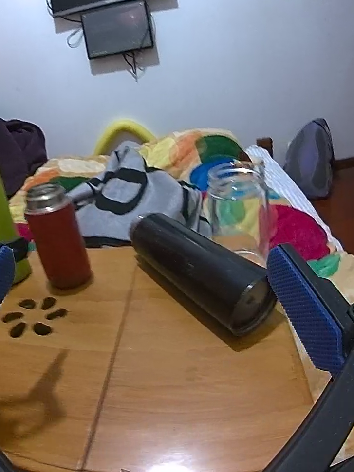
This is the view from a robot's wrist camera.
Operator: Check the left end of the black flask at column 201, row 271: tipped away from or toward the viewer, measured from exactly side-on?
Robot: away from the viewer
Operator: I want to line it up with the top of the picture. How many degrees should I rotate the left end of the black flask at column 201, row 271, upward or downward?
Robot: turn it 37 degrees downward
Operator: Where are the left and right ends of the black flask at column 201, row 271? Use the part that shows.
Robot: column 137, row 220 and column 267, row 318
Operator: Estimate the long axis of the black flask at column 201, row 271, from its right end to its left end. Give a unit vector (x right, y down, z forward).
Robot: x=-0.55, y=-0.39, z=0.74
